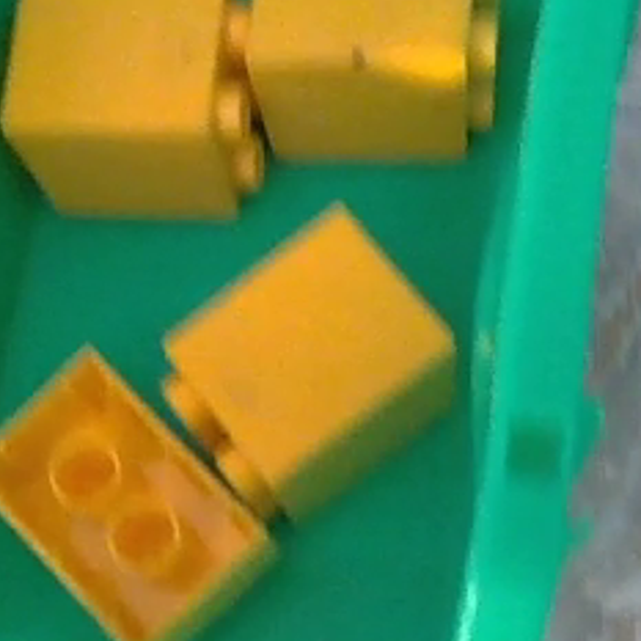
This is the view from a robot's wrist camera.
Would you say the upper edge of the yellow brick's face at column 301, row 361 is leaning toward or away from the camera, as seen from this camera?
Away
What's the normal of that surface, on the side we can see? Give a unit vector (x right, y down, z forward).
[-0.13, -0.37, -0.92]
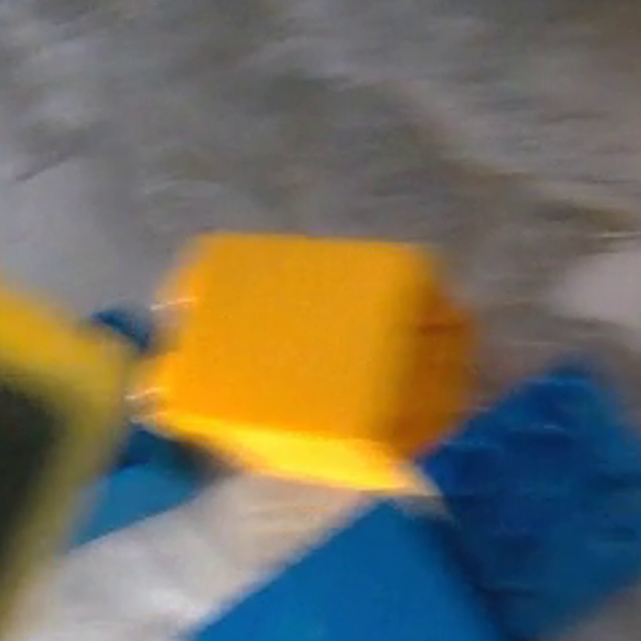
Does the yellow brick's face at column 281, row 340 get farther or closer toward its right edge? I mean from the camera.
Closer
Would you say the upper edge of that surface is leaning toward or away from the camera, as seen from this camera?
Away
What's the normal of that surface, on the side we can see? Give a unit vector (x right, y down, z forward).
[-0.38, -0.39, -0.84]
